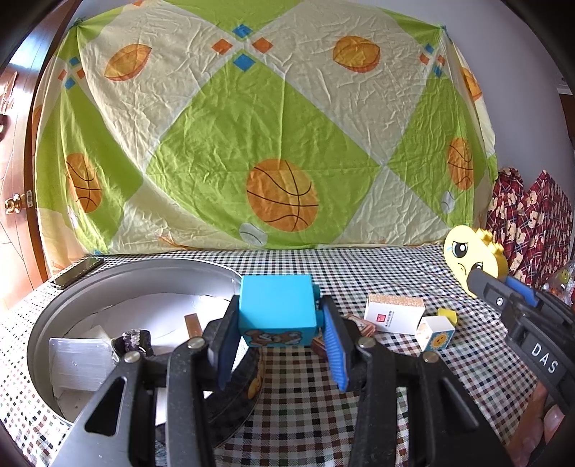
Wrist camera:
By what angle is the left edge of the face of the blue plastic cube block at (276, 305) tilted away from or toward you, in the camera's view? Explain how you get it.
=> Normal (right, down, forward): (0.01, -0.70, -0.72)
Result: 2° away.
